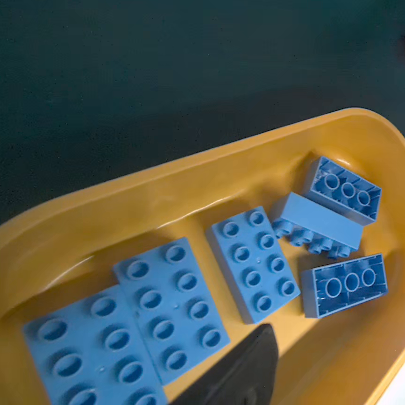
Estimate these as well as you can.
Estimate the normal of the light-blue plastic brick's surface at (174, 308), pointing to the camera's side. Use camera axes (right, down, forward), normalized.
(0.15, -0.23, -0.96)
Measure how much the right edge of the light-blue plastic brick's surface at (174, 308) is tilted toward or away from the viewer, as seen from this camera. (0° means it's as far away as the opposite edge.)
6° away from the viewer
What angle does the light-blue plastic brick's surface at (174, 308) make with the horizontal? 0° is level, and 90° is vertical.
3°
